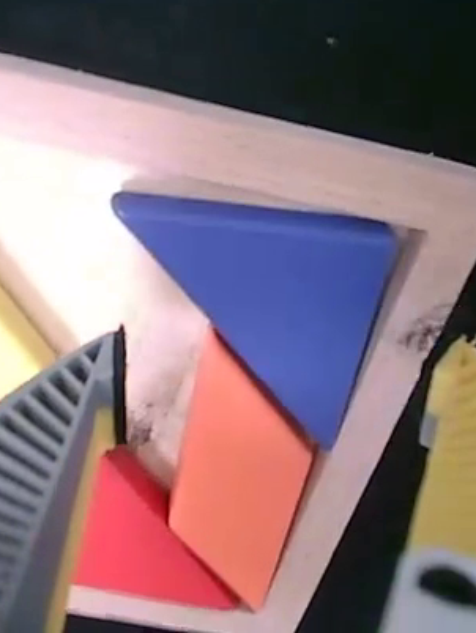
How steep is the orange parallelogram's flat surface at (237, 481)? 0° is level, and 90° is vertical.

1°

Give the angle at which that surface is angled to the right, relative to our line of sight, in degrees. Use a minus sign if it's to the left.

6

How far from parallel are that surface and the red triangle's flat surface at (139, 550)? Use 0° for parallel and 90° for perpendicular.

3°

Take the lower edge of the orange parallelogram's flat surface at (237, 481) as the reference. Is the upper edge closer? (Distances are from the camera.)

yes

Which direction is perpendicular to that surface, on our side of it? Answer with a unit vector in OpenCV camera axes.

(0.08, 0.47, -0.88)

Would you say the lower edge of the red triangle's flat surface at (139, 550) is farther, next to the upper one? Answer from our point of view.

yes

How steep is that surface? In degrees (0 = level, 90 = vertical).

2°

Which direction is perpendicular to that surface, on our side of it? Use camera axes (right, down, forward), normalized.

(0.05, 0.50, -0.87)

